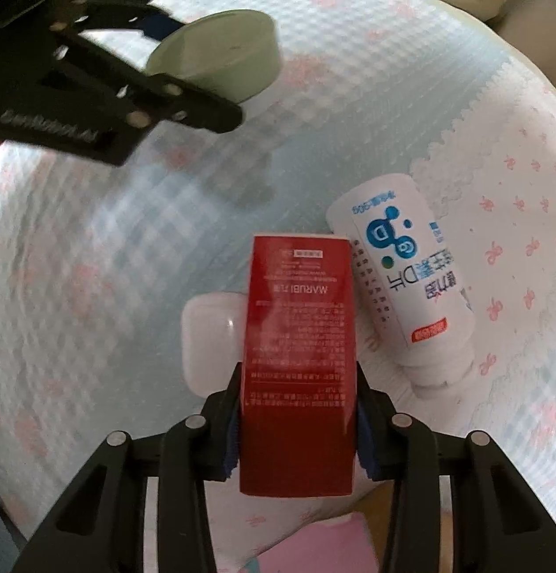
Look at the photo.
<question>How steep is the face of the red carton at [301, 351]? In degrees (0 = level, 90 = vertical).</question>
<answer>14 degrees</answer>
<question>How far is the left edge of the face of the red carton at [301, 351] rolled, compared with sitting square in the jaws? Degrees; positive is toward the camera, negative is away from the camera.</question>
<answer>1</answer>
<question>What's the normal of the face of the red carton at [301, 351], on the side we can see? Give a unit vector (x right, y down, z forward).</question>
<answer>(-0.04, -0.33, -0.94)</answer>
